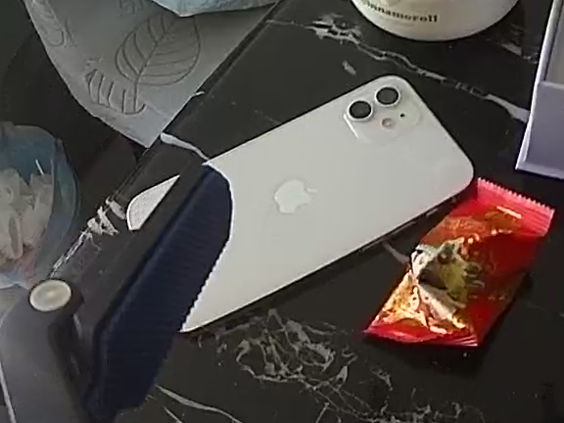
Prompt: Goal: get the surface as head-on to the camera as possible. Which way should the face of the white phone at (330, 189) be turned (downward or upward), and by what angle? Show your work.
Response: Normal (right, down, forward): x=-0.24, y=-0.41, z=-0.88
Result: turn it 27° downward

